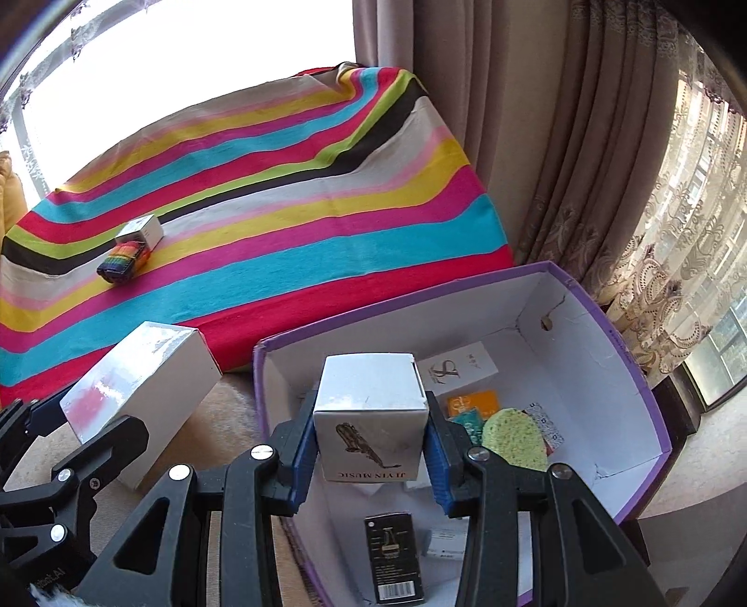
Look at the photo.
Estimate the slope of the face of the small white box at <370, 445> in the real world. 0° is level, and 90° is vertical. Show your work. Normal (right, down, forward): [0.01, 0.29, -0.96]
Up: [-0.01, -0.65, -0.76]
Result: 58 degrees
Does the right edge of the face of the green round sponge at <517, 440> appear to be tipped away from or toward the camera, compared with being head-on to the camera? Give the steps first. Normal (right, down, forward): [0.36, -0.58, -0.73]
Result: Away
